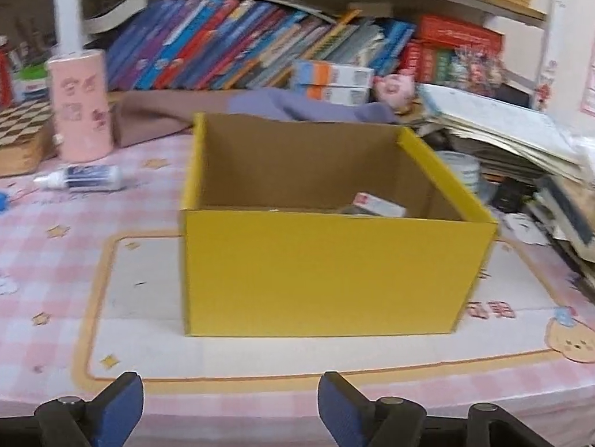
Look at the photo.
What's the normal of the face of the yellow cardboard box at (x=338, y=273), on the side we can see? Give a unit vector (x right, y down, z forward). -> [0.15, 0.54, -0.83]
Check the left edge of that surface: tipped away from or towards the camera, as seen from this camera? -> towards
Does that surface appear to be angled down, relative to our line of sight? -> yes
